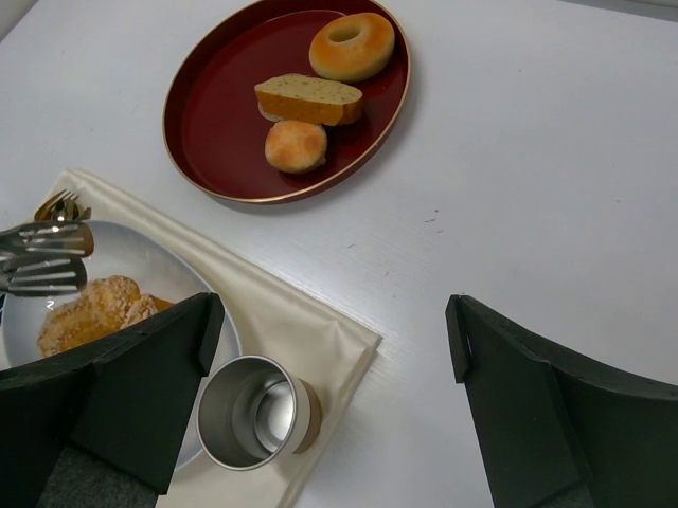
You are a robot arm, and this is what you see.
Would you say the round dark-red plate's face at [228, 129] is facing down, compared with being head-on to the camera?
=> No.
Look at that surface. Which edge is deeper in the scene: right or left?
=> The left edge.
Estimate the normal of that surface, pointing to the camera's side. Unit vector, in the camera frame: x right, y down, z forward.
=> (-0.27, -0.35, -0.90)
